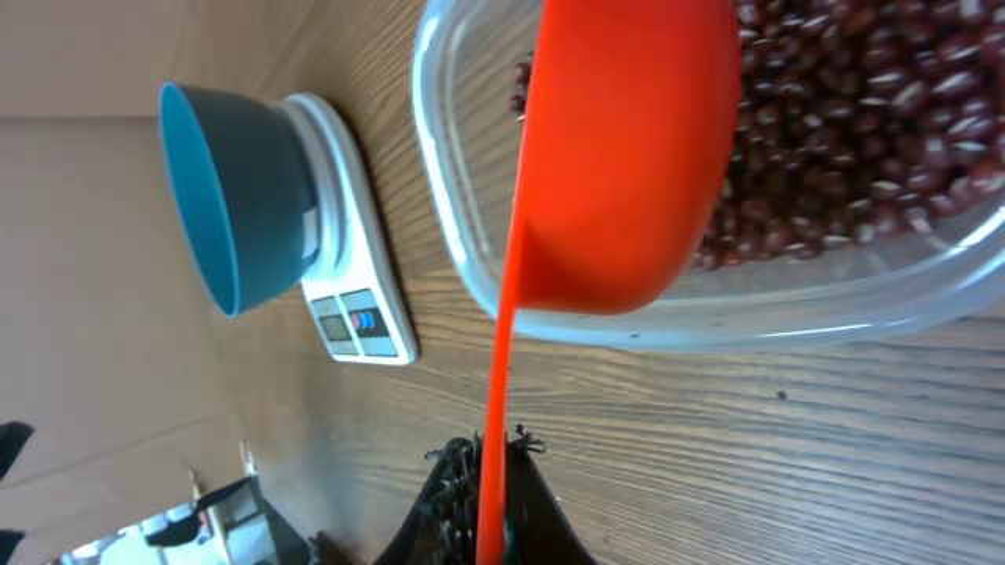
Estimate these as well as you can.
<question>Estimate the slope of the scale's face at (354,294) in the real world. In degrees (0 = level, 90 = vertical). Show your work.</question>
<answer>Normal (right, down, forward): [-0.71, 0.34, -0.62]
Up: [-0.75, 0.24, -0.62]
Result: 6°.</answer>
